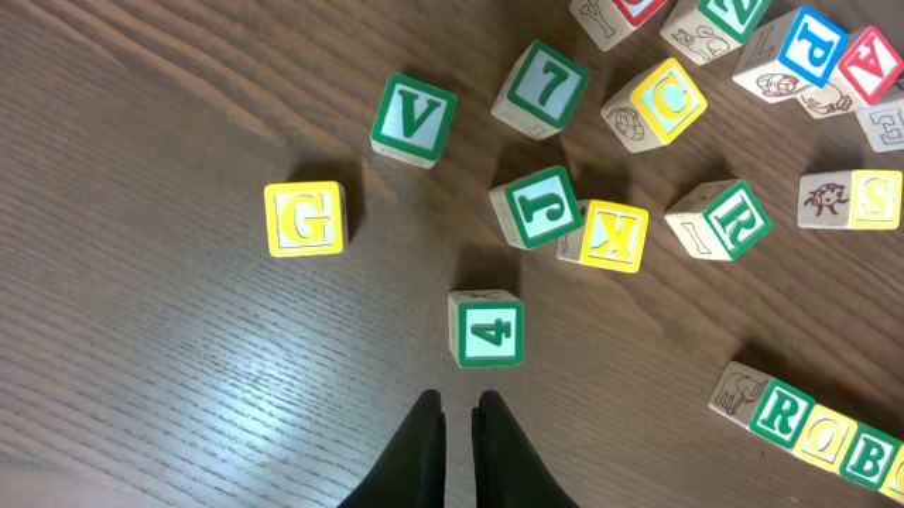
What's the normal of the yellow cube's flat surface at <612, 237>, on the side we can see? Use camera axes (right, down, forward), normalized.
[0.15, 0.10, -0.98]

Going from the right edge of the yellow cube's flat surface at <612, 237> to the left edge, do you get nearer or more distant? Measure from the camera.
Nearer.

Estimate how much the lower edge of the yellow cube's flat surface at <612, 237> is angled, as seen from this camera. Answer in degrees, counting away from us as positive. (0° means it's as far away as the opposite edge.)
4

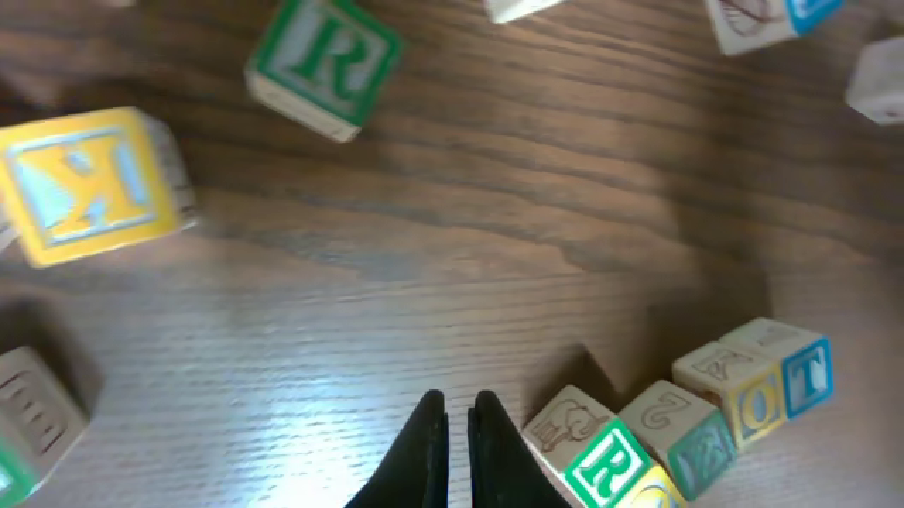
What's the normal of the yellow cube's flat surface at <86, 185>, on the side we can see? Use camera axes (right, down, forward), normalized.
[0.34, 0.14, -0.93]

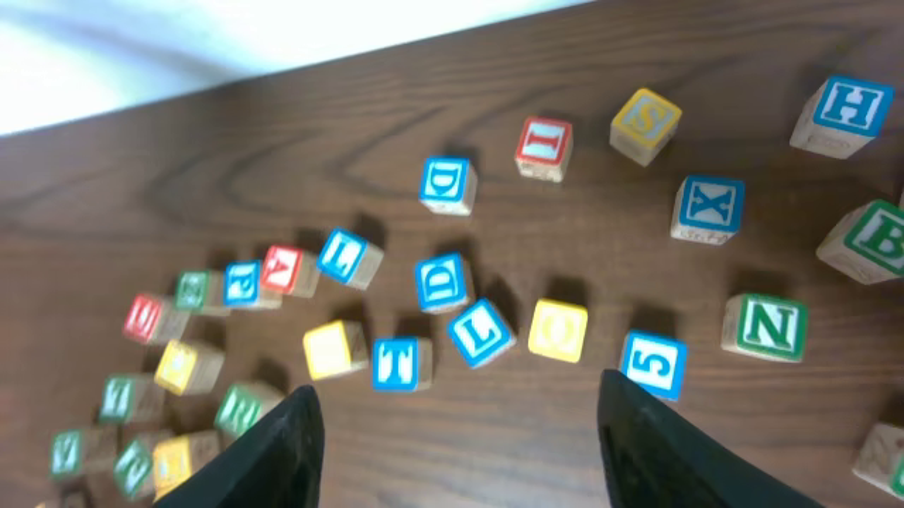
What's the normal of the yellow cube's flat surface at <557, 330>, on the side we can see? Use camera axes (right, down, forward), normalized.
[-0.29, -0.17, -0.94]

